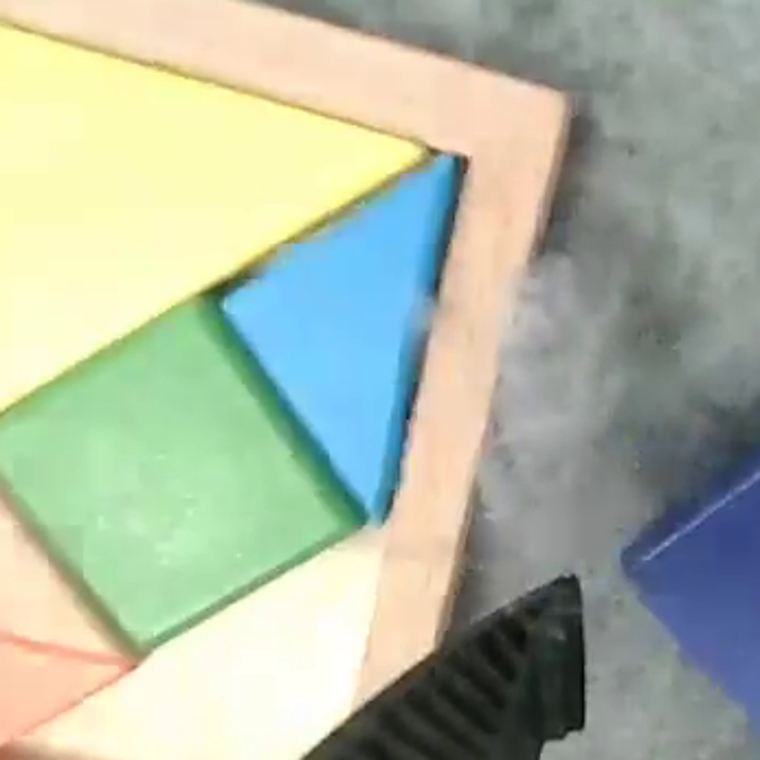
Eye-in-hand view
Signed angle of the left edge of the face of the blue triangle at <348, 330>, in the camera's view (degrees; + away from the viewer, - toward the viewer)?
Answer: 14
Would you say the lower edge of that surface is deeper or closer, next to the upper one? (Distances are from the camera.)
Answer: Deeper
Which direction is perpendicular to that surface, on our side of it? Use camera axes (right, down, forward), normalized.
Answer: [-0.21, 0.18, -0.96]
